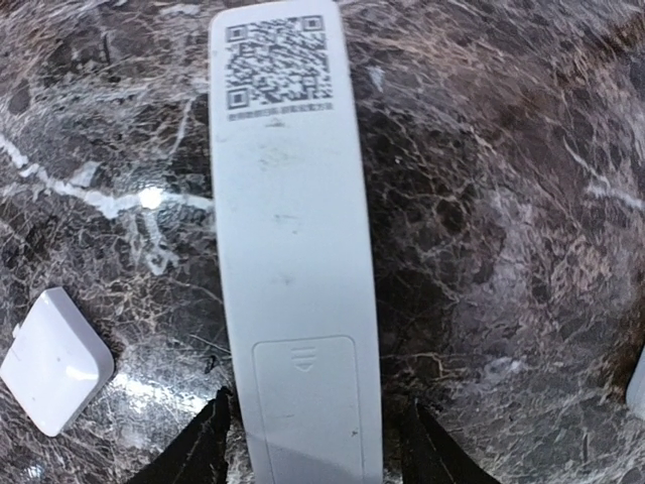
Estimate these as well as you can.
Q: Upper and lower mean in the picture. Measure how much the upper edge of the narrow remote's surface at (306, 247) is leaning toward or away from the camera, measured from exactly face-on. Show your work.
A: Normal (right, down, forward): [-0.03, 0.01, -1.00]
Result: Toward by 1°.
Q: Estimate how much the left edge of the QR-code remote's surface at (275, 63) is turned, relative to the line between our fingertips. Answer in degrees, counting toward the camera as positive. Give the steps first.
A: Normal (right, down, forward): [-0.02, 0.00, -1.00]
Line between the fingertips: [1.00, -0.01, 0.02]
Result: -2
